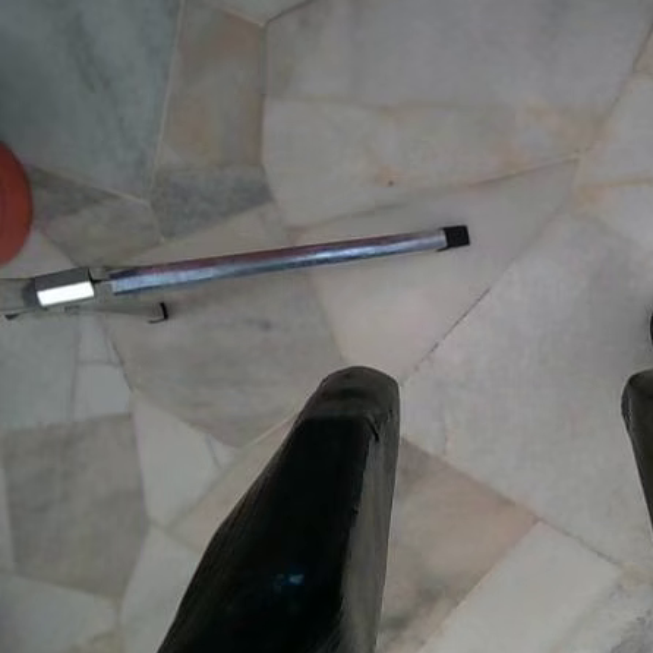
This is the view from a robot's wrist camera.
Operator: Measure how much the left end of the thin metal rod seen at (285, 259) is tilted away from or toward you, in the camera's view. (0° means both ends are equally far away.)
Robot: 25° toward.
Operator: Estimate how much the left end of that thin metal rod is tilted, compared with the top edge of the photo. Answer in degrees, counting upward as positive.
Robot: -8
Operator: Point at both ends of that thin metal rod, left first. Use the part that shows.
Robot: (97, 286) and (449, 236)
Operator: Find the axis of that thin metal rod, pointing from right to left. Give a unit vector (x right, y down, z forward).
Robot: (-0.88, 0.20, -0.42)
